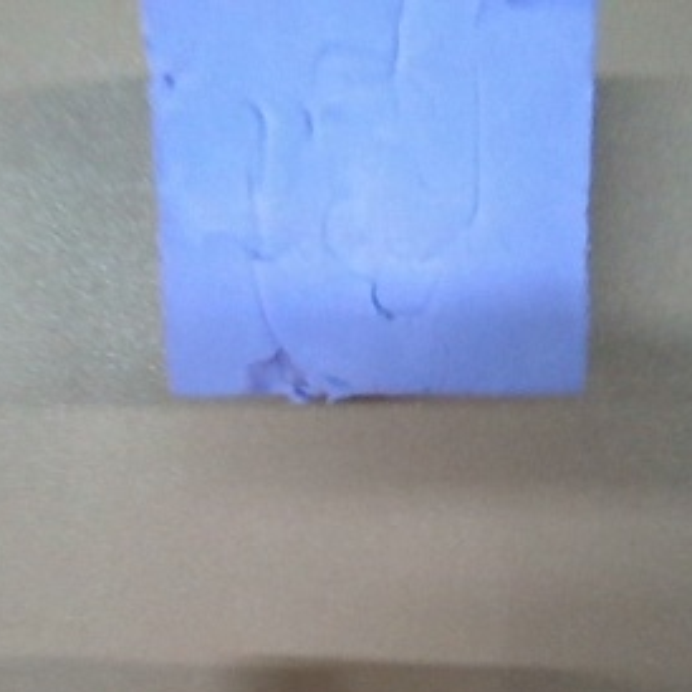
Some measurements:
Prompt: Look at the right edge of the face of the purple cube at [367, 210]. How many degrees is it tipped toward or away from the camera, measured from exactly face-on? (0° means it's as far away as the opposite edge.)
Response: 1° away from the camera.

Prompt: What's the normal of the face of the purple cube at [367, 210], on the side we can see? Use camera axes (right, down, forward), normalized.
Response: [0.00, 0.01, -1.00]

